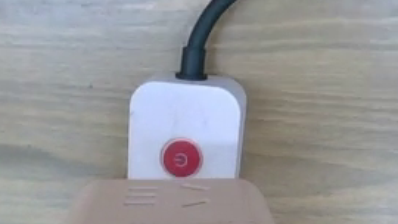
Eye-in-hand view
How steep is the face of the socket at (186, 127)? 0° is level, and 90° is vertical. 1 deg
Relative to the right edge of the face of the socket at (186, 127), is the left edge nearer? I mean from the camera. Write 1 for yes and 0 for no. 0
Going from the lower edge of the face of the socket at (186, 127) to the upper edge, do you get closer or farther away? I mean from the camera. closer
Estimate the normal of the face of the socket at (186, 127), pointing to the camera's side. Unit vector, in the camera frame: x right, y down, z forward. [-0.14, 0.17, -0.98]
